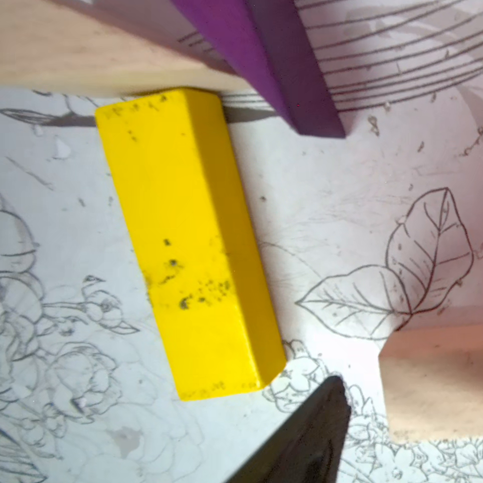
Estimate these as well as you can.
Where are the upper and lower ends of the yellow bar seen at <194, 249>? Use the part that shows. <155, 89> and <231, 403>
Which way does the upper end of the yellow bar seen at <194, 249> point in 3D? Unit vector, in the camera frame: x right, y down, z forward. x=-0.22, y=-0.97, z=-0.11
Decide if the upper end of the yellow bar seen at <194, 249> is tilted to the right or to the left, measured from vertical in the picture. left
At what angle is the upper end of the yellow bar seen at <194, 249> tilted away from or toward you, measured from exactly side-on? toward by 6°
